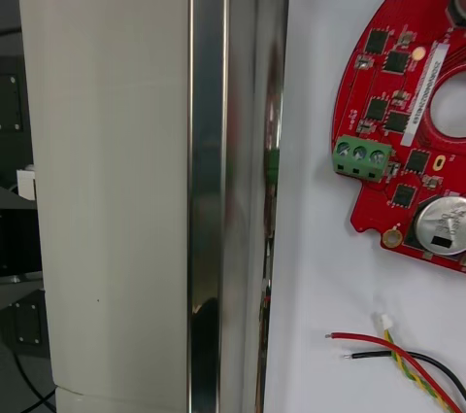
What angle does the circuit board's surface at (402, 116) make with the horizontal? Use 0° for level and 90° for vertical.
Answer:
8 degrees
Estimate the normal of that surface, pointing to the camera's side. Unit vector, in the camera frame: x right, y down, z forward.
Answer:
(-0.35, -0.05, -0.94)
